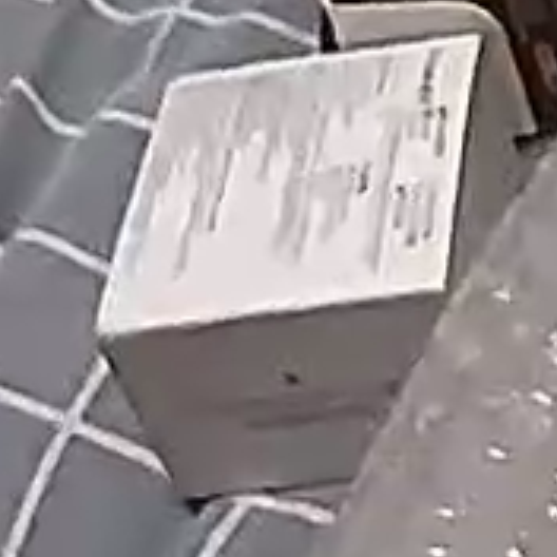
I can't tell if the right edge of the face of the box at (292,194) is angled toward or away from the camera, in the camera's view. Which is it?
toward
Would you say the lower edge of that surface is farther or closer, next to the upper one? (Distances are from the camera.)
closer
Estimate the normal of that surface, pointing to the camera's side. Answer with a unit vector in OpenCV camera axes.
(-0.40, -0.69, -0.60)
